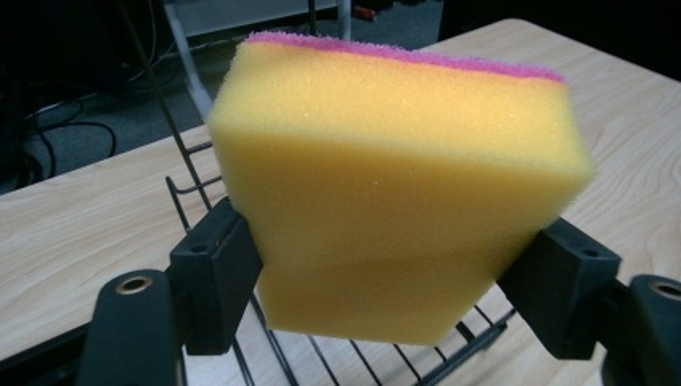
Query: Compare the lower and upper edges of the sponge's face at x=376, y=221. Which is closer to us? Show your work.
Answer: Normal (right, down, forward): (-0.09, 0.78, -0.62)
Result: The upper edge
